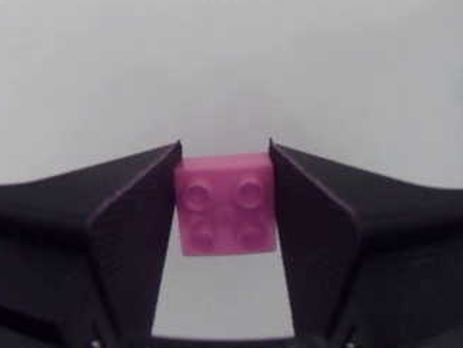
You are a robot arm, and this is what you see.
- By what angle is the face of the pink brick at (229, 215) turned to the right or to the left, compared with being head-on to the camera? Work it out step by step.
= Normal (right, down, forward): (0.02, 0.25, -0.97)
Result: 1 degree to the right
